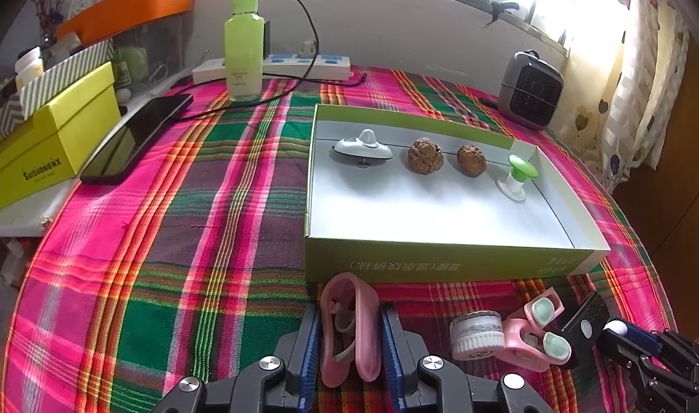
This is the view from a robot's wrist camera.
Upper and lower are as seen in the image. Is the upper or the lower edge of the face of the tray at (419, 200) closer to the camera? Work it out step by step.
Normal (right, down, forward): (0.12, -0.70, -0.70)
Result: Lower

